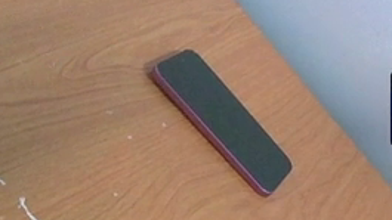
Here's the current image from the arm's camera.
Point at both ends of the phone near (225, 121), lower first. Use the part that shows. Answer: (280, 183) and (166, 55)
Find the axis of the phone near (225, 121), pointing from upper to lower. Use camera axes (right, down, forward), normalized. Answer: (0.66, 0.75, -0.09)
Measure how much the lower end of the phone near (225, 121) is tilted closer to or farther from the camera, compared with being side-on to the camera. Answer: 3° closer
